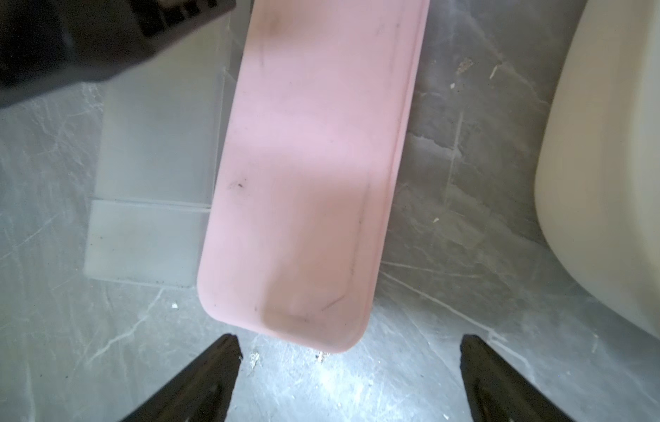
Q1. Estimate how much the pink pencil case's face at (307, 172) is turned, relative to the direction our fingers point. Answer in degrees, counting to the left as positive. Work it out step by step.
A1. Normal (right, down, forward): [-0.16, -0.05, -0.99]
Fingers: [0.06, -0.44, 0.90]
Result: 7

